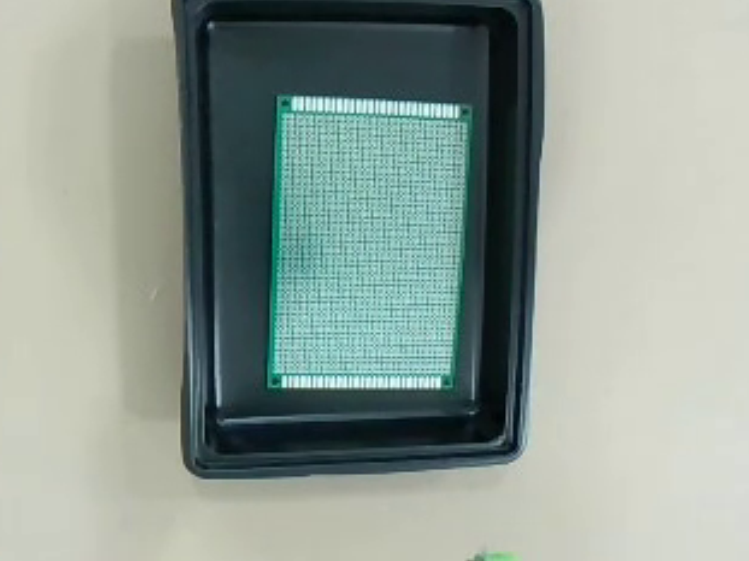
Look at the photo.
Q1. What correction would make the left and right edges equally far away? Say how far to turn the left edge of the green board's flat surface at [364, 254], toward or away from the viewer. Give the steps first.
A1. Normal (right, down, forward): [0.19, 0.18, -0.96]
Result: Turn it away from the viewer by 11 degrees.

